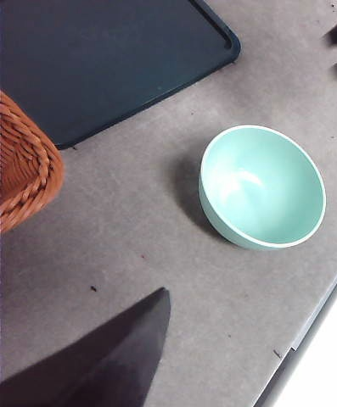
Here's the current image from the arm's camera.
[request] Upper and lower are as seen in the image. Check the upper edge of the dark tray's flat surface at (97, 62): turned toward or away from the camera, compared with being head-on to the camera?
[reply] Away
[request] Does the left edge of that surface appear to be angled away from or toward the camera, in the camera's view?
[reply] Toward
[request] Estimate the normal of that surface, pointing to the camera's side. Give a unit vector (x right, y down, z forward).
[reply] x=0.22, y=-0.42, z=-0.88
